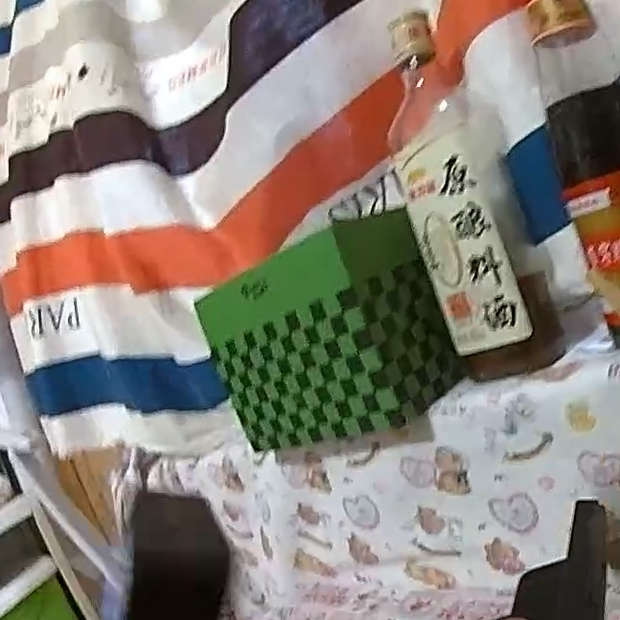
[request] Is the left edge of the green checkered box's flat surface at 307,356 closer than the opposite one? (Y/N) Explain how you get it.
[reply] Normal (right, down, forward): x=-0.66, y=0.29, z=-0.69
Result: N
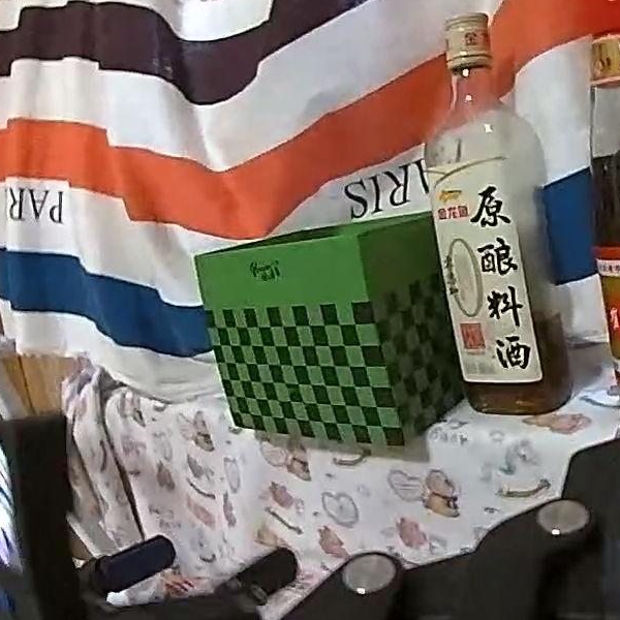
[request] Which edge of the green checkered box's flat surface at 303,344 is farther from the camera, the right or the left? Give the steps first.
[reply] Normal (right, down, forward): x=-0.67, y=0.27, z=-0.69
Result: Left
